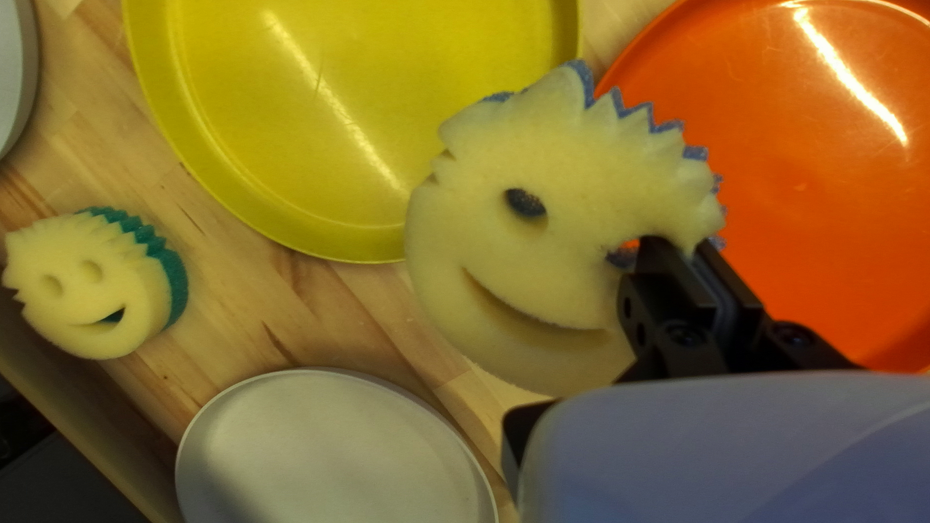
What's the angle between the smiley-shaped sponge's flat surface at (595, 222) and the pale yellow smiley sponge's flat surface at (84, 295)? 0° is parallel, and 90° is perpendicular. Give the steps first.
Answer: Normal (right, down, forward): [-0.30, 0.47, -0.83]
Other normal: [-0.10, 0.31, -0.95]
Result: 16°
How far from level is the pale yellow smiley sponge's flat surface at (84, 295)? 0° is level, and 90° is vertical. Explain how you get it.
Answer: Normal (right, down, forward): [-0.10, 0.31, -0.95]
Up: [-0.13, 0.32, -0.94]
Result: 2°
